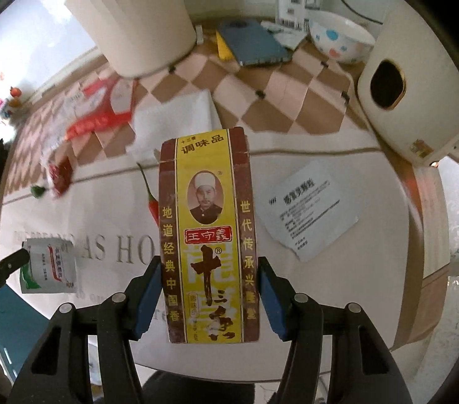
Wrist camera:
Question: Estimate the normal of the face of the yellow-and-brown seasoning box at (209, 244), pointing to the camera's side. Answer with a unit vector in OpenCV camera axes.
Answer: x=-0.03, y=-0.20, z=-0.98

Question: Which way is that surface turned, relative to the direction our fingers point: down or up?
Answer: up

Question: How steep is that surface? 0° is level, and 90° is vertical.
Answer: 5°

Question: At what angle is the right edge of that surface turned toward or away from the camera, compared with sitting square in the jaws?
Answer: toward by 8°

